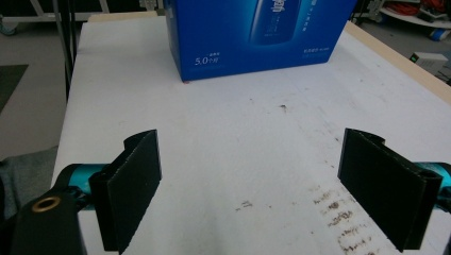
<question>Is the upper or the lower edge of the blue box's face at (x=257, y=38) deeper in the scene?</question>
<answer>lower</answer>
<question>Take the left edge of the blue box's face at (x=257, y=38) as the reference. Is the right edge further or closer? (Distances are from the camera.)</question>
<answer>further</answer>
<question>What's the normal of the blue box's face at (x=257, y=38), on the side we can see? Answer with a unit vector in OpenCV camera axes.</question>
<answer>(0.32, 0.72, -0.61)</answer>
